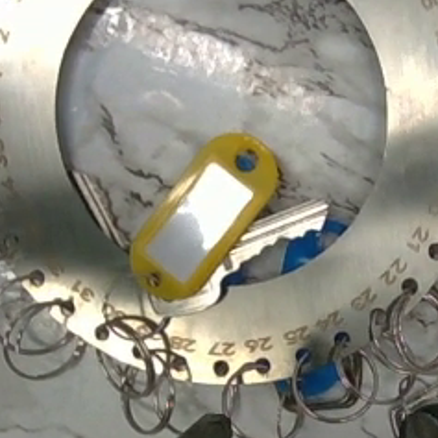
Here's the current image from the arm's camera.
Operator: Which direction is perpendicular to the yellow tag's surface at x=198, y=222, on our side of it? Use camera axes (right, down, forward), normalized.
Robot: (-0.24, -0.09, -0.97)
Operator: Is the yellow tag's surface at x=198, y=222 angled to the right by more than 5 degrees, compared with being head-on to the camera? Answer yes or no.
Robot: no
